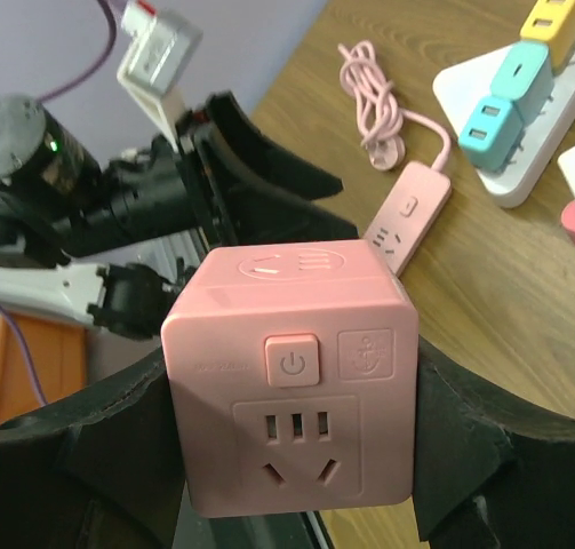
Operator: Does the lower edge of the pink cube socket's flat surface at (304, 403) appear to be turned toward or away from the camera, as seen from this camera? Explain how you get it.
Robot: Normal (right, down, forward): x=-0.02, y=0.22, z=-0.97
Result: away from the camera
